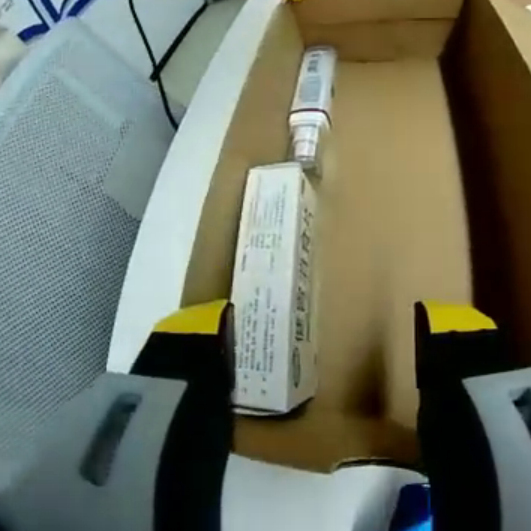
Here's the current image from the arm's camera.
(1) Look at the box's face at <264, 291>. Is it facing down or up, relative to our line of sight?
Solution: Up.
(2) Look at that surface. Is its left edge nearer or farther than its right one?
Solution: Farther.
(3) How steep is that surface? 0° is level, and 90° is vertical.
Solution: 4°.
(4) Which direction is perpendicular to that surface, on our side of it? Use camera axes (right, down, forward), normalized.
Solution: (-0.28, -0.28, -0.92)
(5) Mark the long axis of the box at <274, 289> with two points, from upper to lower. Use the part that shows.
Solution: <278, 163> and <276, 413>
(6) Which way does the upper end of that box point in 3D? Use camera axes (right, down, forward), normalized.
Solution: (0.04, -0.98, 0.22)
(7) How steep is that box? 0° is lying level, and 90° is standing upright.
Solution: 4°.
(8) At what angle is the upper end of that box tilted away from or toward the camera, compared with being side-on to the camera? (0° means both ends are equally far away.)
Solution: Away from the camera by 10°.
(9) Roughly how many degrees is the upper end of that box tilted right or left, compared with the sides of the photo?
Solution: 0°.
